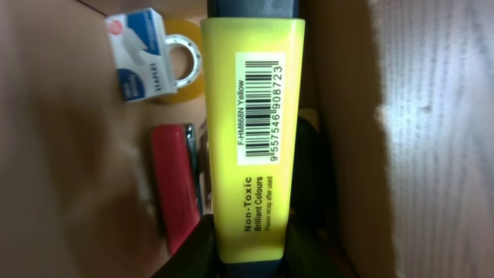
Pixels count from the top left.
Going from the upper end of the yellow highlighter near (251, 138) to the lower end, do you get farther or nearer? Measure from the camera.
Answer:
farther
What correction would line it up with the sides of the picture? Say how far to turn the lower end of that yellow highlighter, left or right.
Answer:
turn it 1° right
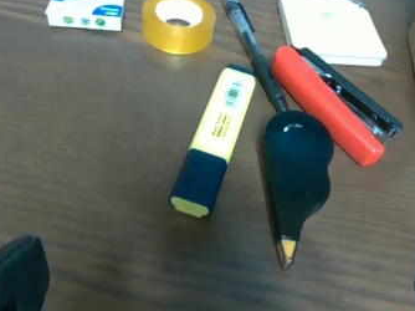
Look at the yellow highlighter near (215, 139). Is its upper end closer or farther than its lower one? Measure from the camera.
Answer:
farther
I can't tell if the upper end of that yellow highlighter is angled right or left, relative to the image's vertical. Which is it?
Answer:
right
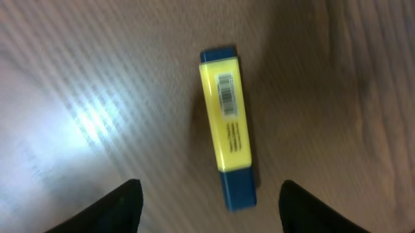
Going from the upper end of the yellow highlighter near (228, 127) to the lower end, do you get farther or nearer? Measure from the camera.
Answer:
farther
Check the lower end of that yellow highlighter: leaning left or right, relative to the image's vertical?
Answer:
right
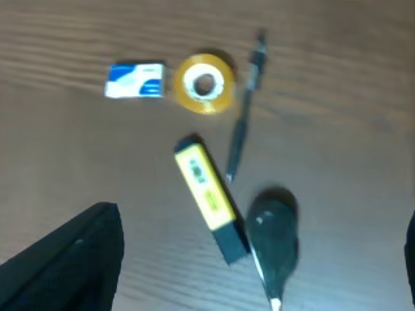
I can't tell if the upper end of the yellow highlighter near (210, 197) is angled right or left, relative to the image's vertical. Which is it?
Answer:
left
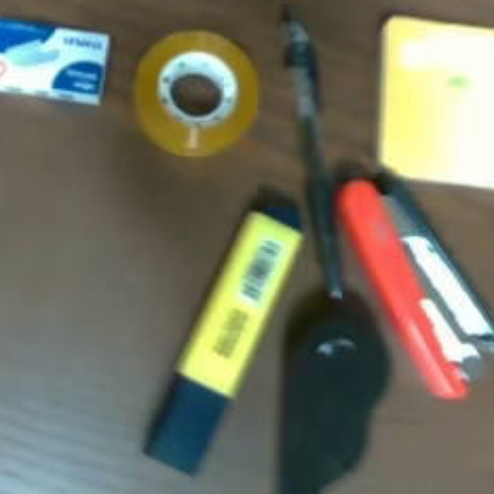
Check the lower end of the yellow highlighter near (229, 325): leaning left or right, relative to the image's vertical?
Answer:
left
